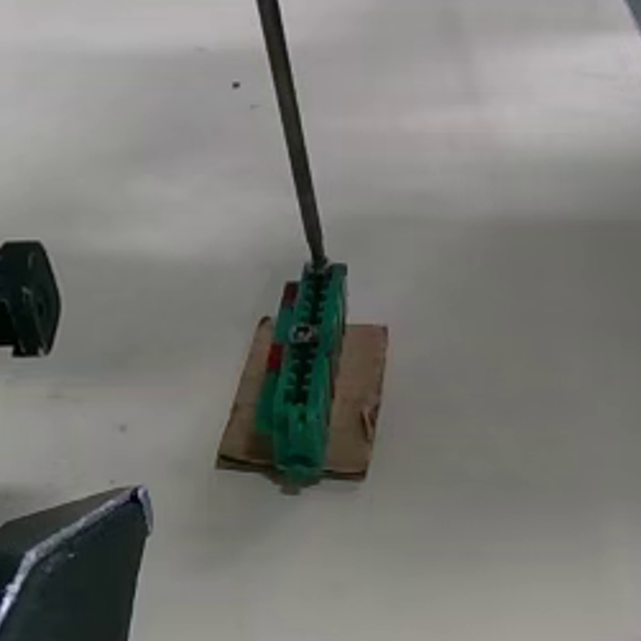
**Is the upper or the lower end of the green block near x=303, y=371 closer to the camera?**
lower

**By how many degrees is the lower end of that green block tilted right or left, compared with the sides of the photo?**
9 degrees left

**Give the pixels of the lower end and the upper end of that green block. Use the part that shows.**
x=285, y=480 and x=321, y=261

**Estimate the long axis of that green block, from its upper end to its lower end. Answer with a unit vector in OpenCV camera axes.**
[-0.12, 0.72, -0.69]

